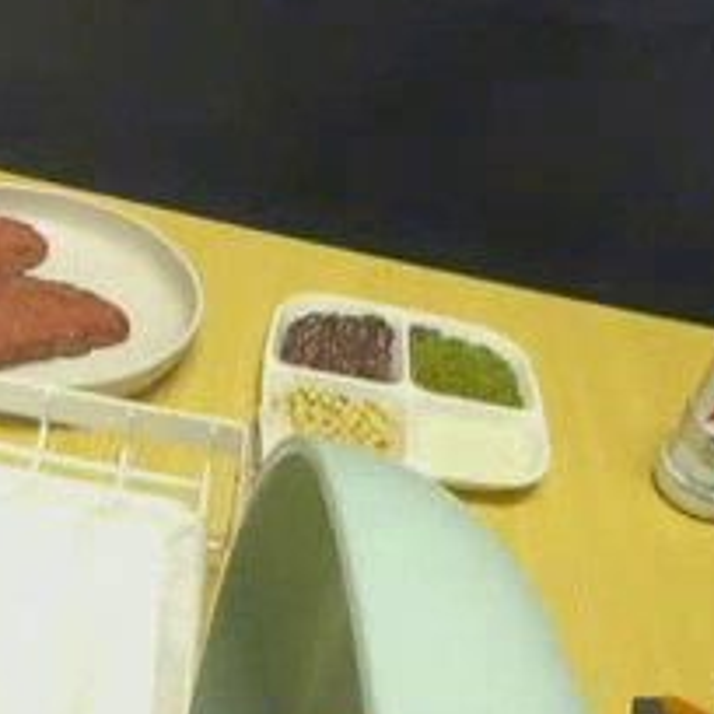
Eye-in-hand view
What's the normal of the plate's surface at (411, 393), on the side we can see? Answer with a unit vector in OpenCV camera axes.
x=0.22, y=-0.80, z=-0.56
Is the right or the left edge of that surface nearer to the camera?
left
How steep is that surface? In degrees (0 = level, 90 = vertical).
2°
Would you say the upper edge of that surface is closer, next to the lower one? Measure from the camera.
no
